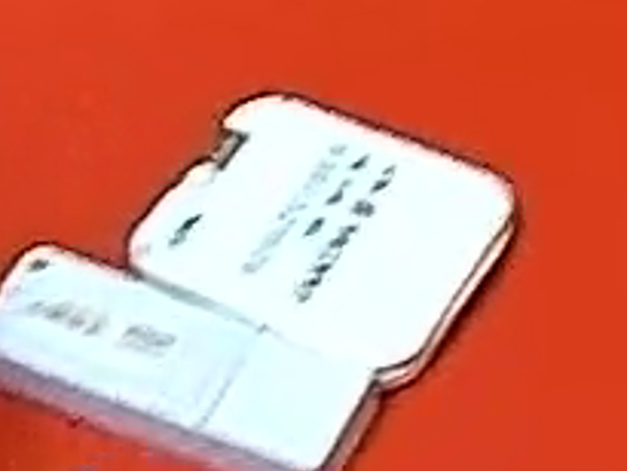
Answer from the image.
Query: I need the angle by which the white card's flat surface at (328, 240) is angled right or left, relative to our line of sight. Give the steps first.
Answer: Normal (right, down, forward): (-0.06, -0.64, -0.76)
Result: left by 4 deg
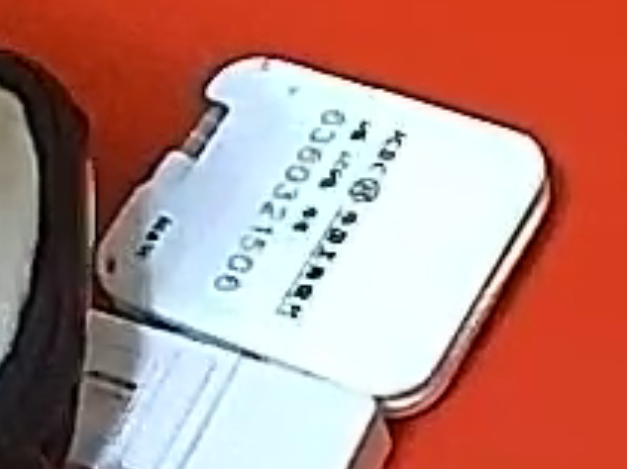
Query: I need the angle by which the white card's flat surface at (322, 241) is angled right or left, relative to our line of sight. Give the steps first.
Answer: Normal (right, down, forward): (-0.22, -0.56, -0.80)
Result: left by 15 deg
